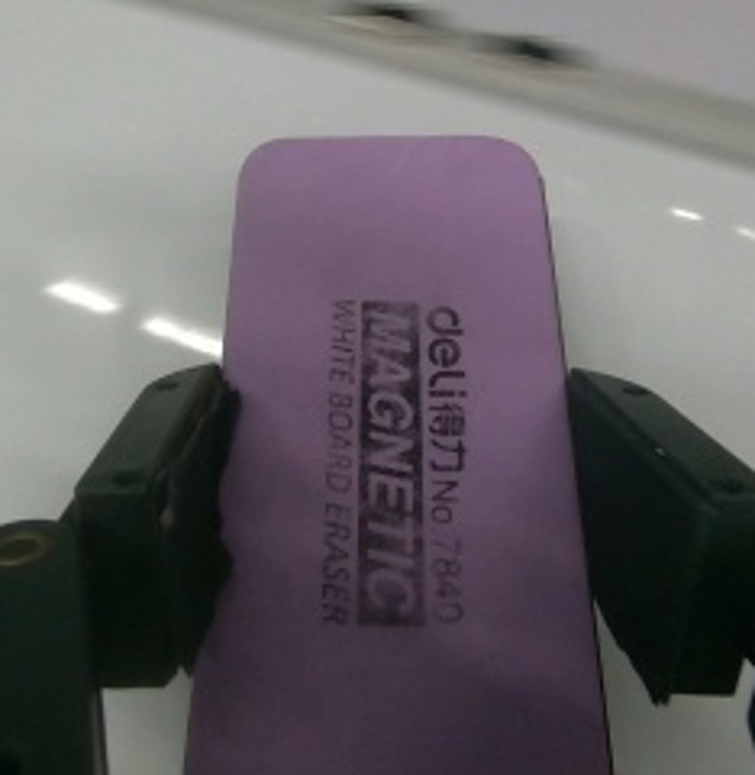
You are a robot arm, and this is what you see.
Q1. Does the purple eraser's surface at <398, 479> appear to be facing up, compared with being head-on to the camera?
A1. yep

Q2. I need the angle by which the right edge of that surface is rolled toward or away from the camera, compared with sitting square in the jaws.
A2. 3 degrees toward the camera

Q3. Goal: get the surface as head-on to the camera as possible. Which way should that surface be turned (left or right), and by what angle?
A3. turn it 3 degrees left

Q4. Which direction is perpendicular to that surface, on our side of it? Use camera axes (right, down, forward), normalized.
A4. [0.03, -0.37, -0.93]

